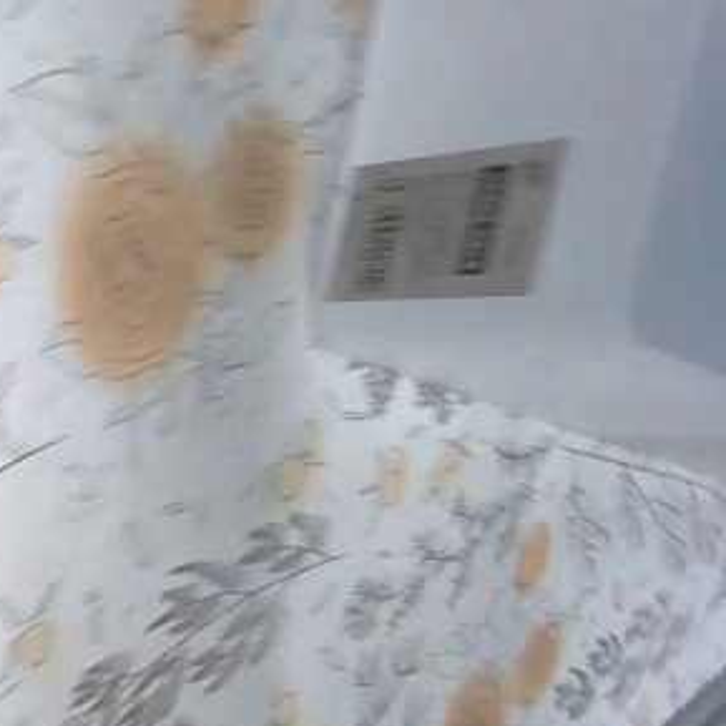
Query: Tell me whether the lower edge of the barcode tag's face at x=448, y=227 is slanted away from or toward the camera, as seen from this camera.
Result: toward
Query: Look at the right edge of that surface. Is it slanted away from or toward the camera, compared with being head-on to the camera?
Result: toward
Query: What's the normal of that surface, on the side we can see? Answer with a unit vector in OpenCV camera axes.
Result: x=-0.43, y=-0.20, z=-0.88
